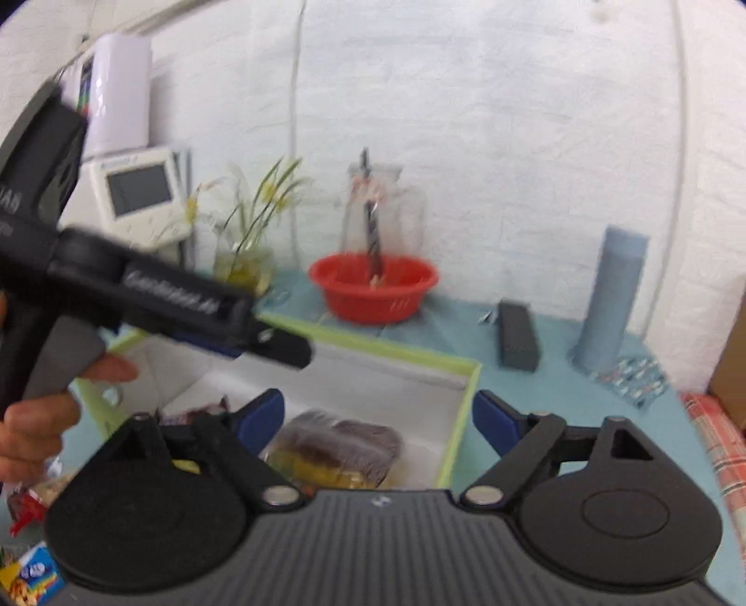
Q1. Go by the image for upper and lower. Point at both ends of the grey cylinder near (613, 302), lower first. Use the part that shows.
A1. (592, 372) and (627, 230)

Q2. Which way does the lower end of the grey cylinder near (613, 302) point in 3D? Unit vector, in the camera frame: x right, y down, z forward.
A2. [-0.01, 0.93, 0.37]

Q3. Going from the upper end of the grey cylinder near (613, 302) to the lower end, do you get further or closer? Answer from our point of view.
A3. further

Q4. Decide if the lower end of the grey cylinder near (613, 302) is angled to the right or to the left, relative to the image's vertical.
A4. left

